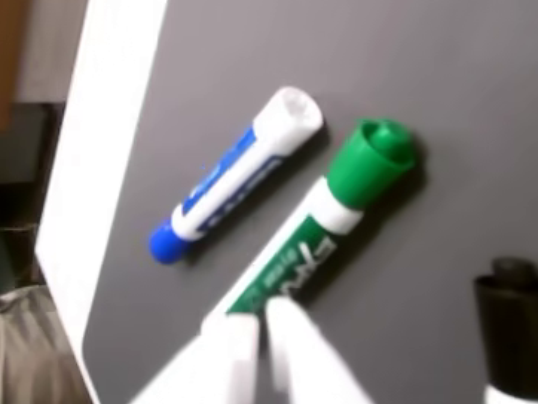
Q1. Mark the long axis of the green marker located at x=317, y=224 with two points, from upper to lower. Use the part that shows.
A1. x=403, y=126 and x=226, y=330

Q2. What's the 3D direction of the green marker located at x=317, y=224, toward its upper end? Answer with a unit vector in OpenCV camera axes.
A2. (0.48, -0.60, -0.63)

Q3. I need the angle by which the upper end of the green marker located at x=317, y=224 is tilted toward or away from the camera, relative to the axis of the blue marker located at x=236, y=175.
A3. 4° away from the camera.

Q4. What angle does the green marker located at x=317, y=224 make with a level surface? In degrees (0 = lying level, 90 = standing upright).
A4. 1°.

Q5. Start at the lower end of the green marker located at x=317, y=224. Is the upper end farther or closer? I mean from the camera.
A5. Closer.

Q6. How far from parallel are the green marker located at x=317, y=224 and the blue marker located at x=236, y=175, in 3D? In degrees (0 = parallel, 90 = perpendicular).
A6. 9°.

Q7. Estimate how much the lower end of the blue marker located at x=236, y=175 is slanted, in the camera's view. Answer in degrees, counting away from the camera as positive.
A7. 48

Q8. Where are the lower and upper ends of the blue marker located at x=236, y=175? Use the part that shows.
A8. x=155, y=258 and x=311, y=98

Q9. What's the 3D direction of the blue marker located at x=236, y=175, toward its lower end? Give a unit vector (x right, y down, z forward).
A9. (-0.54, 0.47, 0.70)

